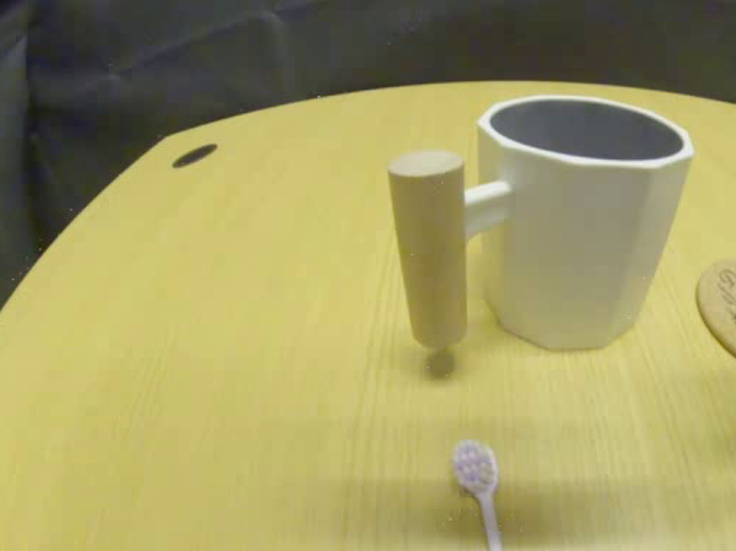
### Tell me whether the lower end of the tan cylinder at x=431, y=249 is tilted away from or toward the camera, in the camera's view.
Away

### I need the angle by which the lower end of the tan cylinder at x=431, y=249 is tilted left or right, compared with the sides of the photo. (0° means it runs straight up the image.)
Right by 5 degrees

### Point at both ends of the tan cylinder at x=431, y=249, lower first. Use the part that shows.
x=440, y=347 and x=424, y=152

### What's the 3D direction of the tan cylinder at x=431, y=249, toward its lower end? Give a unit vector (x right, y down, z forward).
x=0.17, y=0.78, z=0.60

